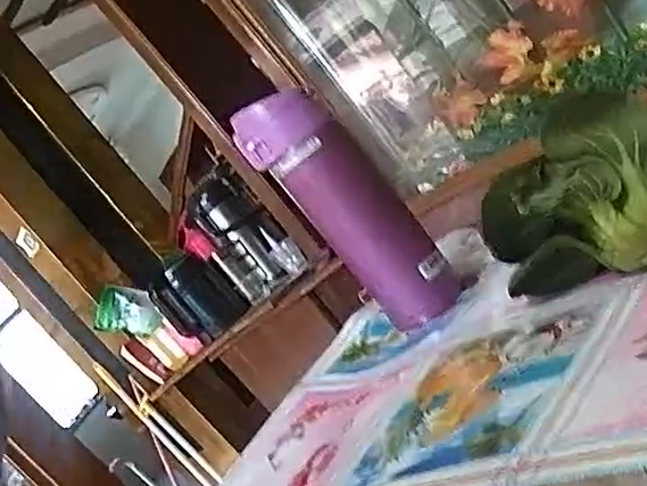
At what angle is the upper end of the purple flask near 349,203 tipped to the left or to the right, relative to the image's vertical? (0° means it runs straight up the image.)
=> 40° to the left
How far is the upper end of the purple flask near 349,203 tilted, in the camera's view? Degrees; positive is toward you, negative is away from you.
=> 2
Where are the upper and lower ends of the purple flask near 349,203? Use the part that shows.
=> 257,96 and 439,315
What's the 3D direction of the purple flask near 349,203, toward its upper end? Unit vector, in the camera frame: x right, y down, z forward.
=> [-0.64, -0.77, -0.06]
